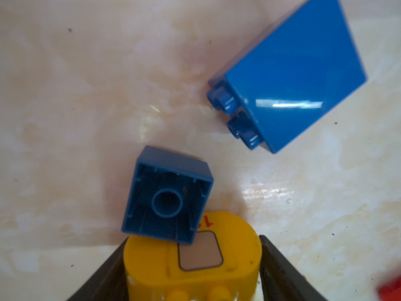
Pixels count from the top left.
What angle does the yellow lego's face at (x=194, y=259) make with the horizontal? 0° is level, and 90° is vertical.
86 degrees

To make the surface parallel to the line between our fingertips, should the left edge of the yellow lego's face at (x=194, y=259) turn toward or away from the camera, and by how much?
Turn it 2 degrees away from the camera

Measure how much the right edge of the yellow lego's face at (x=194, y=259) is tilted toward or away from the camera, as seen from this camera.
2 degrees away

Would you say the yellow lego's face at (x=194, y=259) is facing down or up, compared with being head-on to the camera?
Up

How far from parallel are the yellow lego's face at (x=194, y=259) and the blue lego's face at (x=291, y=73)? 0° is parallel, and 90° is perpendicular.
86 degrees

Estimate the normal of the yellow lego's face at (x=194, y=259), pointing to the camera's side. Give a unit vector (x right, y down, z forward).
x=0.05, y=-0.93, z=-0.37

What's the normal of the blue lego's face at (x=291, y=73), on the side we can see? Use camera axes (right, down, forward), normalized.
x=0.11, y=0.30, z=-0.95

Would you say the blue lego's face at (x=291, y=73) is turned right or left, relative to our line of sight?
Right

